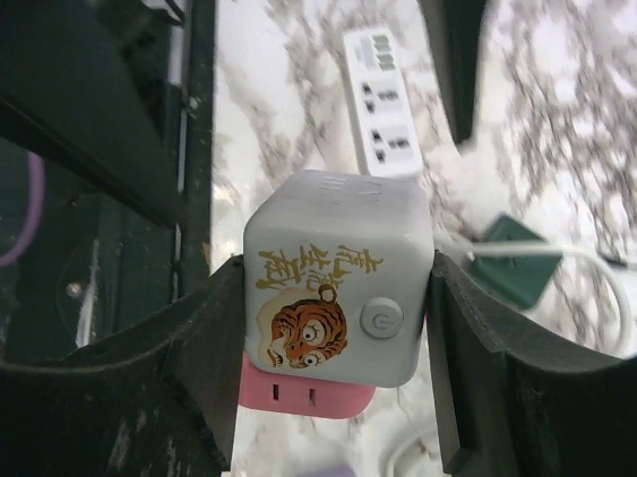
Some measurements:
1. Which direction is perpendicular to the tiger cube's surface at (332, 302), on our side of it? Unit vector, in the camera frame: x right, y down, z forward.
x=-0.15, y=0.37, z=-0.92
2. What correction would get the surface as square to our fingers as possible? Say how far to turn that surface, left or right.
Turn it right by 3°
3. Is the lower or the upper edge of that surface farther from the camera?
Lower
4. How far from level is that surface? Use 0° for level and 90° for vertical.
38°
